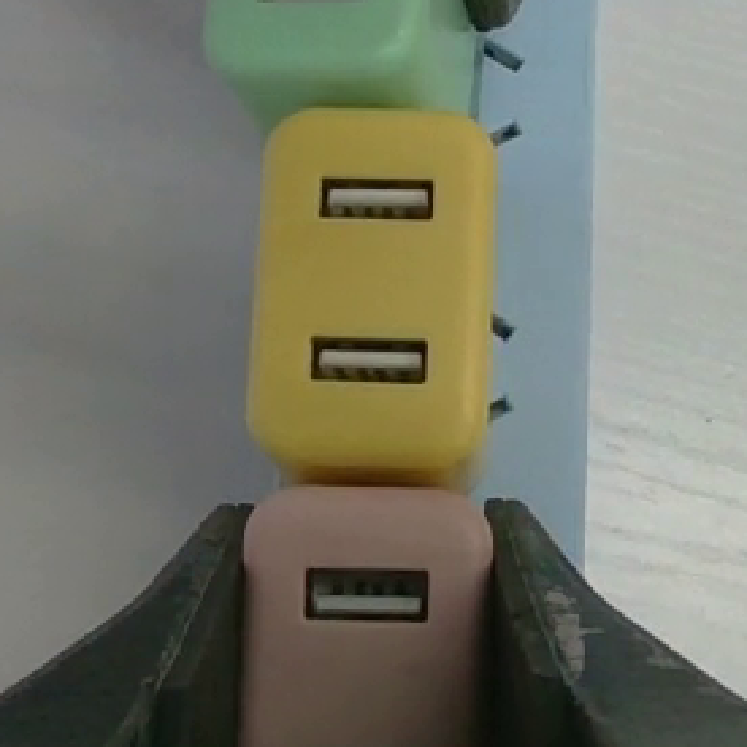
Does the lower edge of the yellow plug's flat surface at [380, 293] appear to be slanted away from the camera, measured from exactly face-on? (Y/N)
N
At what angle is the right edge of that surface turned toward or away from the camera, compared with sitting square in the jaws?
2 degrees toward the camera
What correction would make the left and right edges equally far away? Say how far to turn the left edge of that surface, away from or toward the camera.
turn it 3 degrees toward the camera
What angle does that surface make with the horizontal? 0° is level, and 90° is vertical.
6 degrees
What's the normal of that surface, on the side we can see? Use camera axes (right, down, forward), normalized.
[-0.05, -0.19, -0.98]
